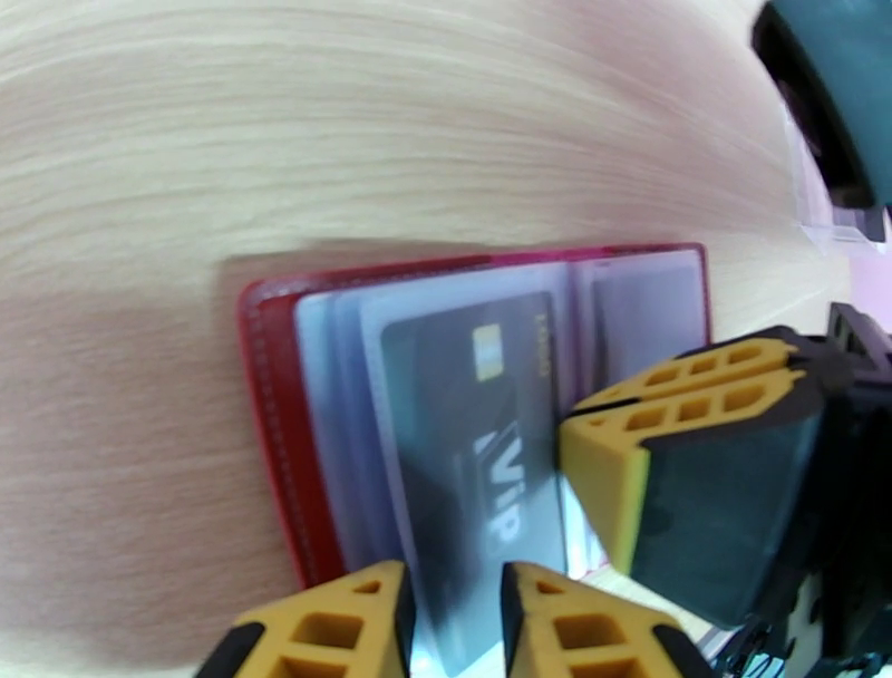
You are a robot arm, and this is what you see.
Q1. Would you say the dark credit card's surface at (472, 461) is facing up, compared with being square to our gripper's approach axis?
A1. Yes

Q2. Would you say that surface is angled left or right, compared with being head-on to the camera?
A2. Right

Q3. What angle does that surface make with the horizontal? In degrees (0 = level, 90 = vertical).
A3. 7°

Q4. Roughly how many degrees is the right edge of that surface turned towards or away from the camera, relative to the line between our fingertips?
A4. 37° away from the camera

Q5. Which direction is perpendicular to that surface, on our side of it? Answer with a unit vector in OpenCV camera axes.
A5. [0.60, 0.02, -0.80]

